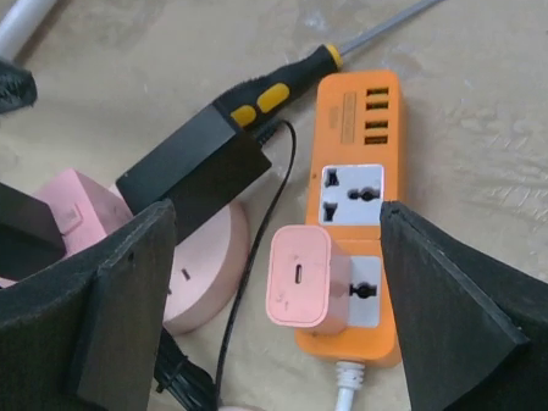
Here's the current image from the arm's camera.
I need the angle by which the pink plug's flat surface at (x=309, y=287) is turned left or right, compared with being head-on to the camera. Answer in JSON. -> {"direction": "left", "degrees": 16}
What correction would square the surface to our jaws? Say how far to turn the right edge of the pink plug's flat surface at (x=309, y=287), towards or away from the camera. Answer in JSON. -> {"turn": "away", "degrees": 18}
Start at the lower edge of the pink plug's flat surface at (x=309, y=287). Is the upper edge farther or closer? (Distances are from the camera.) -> farther
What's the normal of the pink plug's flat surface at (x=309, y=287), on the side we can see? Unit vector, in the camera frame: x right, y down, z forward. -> (-0.33, -0.30, -0.90)
